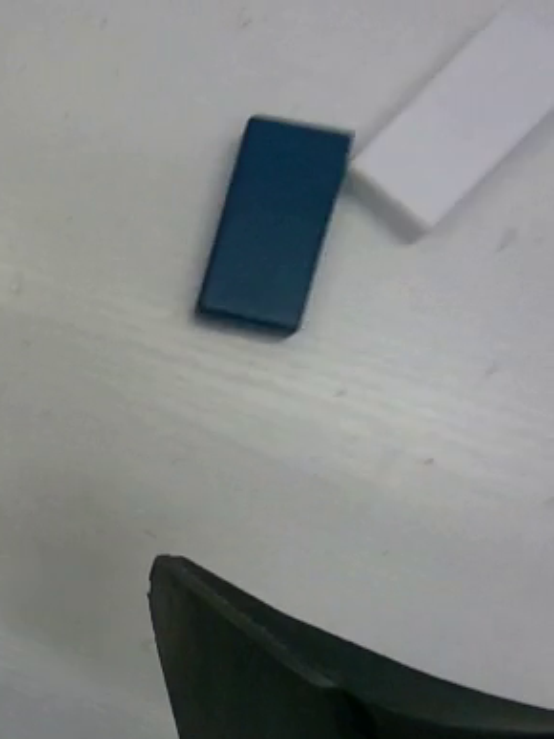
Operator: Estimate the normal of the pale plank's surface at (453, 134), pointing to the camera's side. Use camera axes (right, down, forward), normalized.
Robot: (0.34, -0.26, -0.90)
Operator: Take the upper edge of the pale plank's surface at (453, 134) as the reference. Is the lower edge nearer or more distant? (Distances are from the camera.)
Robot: Nearer.
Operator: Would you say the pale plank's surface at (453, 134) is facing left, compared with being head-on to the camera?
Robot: No.
